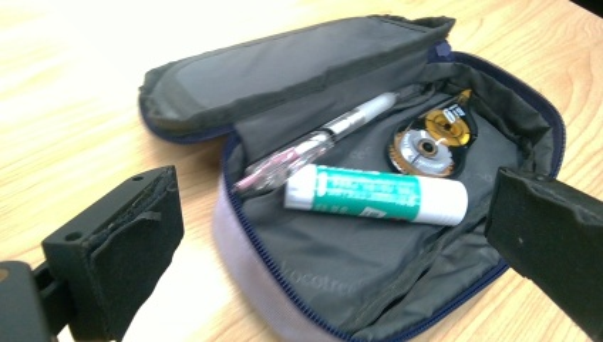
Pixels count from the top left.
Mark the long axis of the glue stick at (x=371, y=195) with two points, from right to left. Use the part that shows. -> (x=467, y=207) and (x=285, y=184)
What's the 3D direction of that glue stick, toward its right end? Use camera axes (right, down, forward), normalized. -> x=0.99, y=0.12, z=0.06
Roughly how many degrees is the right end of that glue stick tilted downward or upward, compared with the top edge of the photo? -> down by 7°
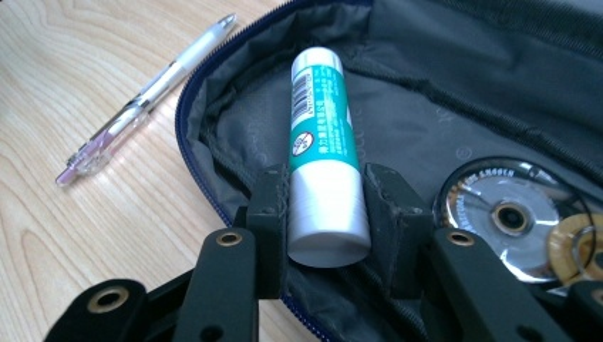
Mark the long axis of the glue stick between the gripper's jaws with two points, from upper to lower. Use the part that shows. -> (x=313, y=47) and (x=332, y=267)
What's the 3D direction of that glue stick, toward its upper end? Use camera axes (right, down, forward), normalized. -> x=-0.03, y=-0.81, z=0.58
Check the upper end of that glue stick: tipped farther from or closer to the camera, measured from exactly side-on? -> farther
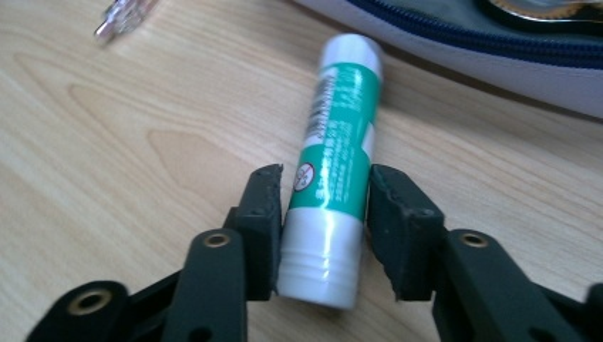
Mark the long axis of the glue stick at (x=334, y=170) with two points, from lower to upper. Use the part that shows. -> (x=312, y=303) and (x=356, y=34)
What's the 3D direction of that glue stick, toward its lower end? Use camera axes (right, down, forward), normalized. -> x=-0.19, y=0.90, z=-0.38
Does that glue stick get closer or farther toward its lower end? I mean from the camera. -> closer
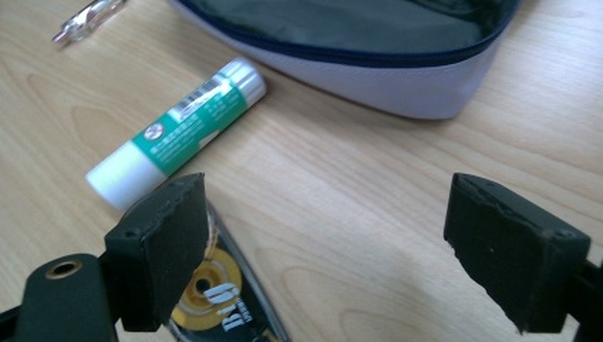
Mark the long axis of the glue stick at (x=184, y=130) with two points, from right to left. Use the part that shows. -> (x=257, y=71) and (x=102, y=196)
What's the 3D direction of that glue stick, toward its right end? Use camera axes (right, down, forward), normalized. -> x=0.69, y=-0.67, z=0.28
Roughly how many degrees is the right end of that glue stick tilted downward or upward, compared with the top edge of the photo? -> up by 39°
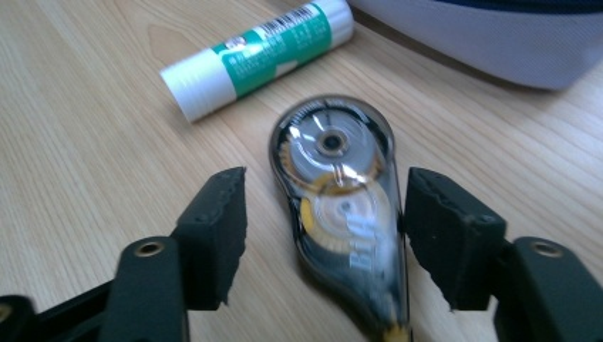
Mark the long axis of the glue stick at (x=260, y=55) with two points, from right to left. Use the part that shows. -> (x=350, y=13) and (x=173, y=96)
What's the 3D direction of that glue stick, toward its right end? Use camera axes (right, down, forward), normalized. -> x=0.84, y=-0.49, z=0.24
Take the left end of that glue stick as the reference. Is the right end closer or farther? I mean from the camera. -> farther
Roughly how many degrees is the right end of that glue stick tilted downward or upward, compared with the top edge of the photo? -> up by 25°
